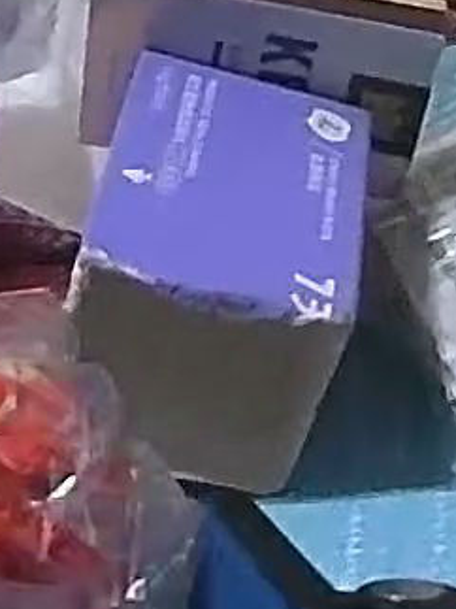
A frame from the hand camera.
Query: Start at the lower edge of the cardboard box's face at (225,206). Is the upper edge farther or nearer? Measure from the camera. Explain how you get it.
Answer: Normal (right, down, forward): (0.19, -0.70, -0.68)
Result: farther
